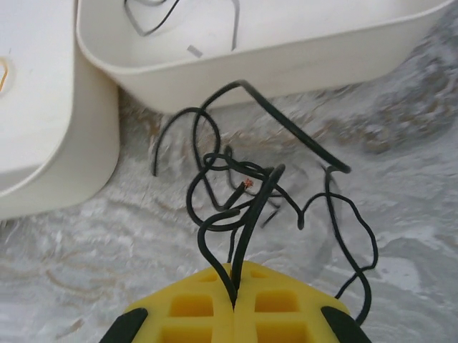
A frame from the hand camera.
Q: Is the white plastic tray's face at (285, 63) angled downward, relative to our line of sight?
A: yes
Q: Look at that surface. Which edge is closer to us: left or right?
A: left
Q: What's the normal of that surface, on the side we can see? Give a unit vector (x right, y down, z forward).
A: [0.12, 0.97, -0.22]
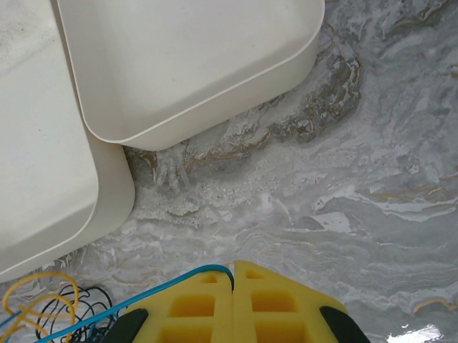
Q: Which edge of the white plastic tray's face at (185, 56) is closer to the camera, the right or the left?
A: right
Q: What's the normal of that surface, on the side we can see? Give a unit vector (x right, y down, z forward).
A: [-0.28, -0.16, -0.95]
